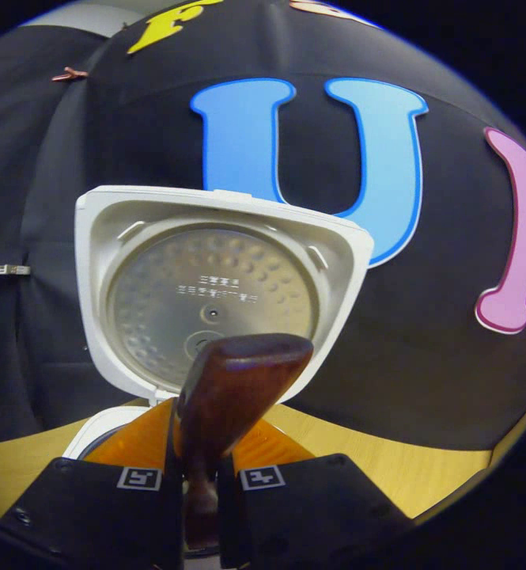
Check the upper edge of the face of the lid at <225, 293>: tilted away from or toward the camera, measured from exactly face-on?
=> toward
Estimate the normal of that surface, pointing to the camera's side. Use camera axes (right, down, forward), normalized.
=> [0.20, 0.33, -0.92]
